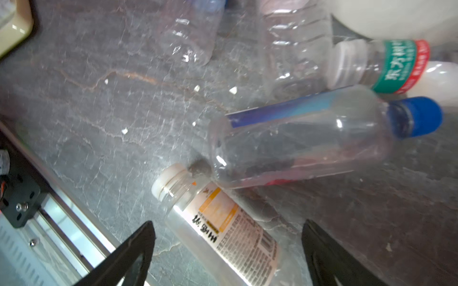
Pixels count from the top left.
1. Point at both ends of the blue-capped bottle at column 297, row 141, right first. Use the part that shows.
column 440, row 107 and column 209, row 162
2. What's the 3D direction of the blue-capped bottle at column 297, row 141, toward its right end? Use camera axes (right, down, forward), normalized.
x=0.96, y=-0.23, z=-0.18
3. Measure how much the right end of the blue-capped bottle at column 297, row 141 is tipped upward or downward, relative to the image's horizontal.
13 degrees up
